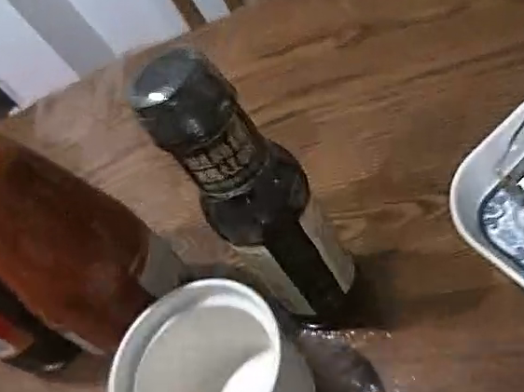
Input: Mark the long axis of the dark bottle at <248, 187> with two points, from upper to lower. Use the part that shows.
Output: <154, 59> and <339, 319>
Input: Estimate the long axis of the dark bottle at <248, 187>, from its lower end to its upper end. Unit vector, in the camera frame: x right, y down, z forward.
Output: x=-0.45, y=-0.65, z=-0.61
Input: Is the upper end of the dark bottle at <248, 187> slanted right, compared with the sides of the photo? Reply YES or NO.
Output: NO
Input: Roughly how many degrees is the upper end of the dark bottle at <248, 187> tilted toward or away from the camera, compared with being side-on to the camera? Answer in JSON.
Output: {"direction": "toward", "degrees": 40}
